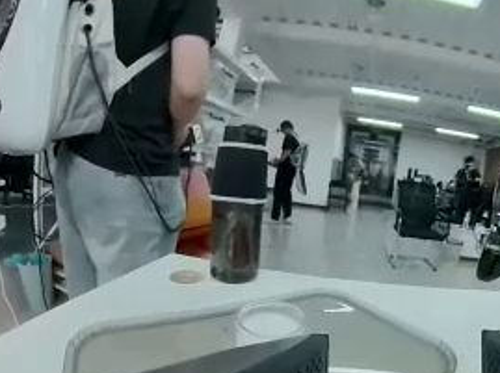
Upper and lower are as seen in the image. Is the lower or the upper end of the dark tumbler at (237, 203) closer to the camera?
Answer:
Upper.
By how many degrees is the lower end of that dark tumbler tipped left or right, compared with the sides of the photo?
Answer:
6° left.
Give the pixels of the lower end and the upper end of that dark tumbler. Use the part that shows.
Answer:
(232, 283) and (249, 125)
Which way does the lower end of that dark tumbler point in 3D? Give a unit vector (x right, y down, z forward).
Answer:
[-0.12, 0.99, 0.10]
